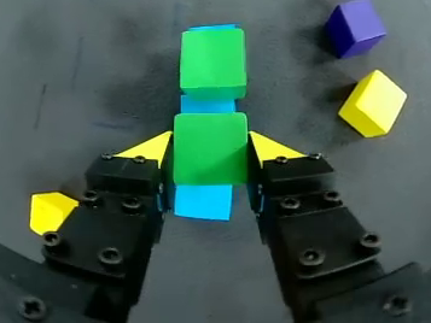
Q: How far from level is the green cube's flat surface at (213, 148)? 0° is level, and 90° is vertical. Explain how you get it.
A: Normal (right, down, forward): x=-0.06, y=0.01, z=-1.00
Up: x=-0.08, y=0.04, z=-1.00
Result: 2 deg
